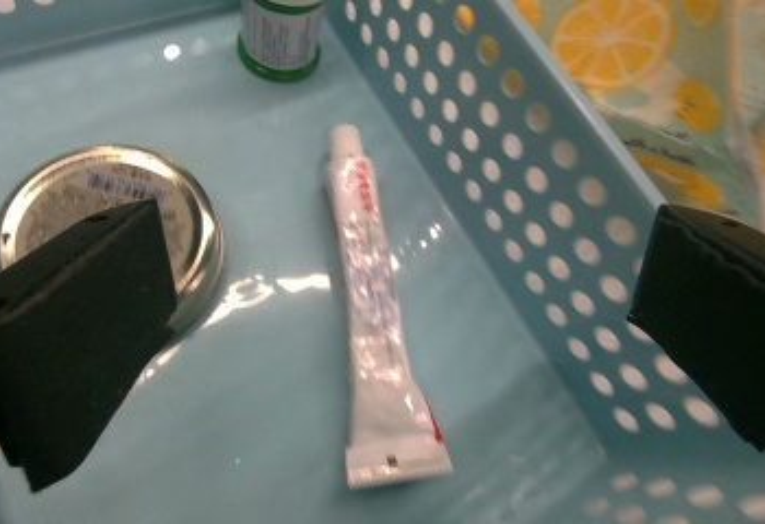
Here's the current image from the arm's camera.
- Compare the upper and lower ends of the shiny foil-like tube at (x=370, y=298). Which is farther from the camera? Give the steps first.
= Ends: upper (x=342, y=124); lower (x=401, y=481)
Axis, lower to upper (right, down, forward): [-0.17, -0.94, 0.29]
Result: Upper
